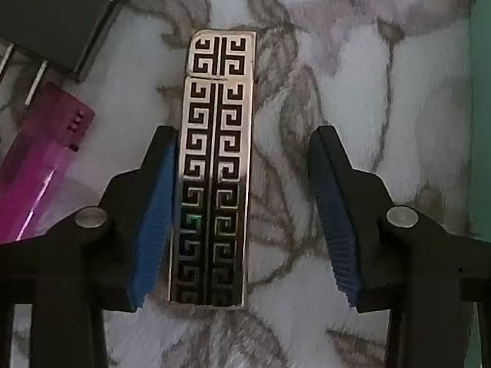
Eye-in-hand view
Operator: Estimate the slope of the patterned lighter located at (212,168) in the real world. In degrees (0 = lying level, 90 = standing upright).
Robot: 5 degrees
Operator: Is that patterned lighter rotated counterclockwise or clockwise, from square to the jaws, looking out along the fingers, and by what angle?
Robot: CW by 5 degrees
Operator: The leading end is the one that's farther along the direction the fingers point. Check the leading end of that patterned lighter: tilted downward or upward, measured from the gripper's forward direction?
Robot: Up
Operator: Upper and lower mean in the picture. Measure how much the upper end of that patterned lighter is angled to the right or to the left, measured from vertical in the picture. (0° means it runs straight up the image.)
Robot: Right by 5 degrees
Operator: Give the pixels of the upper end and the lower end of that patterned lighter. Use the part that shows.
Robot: (224,29) and (201,305)
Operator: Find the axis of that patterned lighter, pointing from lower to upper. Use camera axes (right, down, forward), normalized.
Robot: (0.07, -1.00, -0.01)
